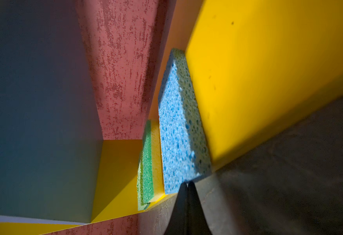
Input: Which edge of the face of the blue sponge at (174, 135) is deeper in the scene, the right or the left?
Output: Left.
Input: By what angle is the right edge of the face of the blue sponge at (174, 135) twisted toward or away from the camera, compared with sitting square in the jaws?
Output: 65° toward.
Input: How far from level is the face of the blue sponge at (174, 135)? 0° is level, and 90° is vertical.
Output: 2°.
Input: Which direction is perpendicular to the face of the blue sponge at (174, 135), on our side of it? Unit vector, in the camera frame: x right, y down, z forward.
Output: x=-0.94, y=-0.06, z=-0.33
